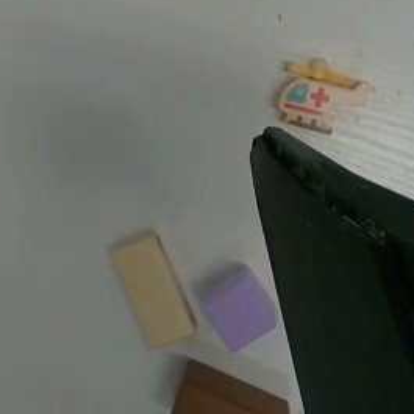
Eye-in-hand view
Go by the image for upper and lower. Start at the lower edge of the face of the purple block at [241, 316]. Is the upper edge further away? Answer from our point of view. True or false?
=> false
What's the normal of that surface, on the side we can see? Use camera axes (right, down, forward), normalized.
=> (-0.03, 0.14, -0.99)
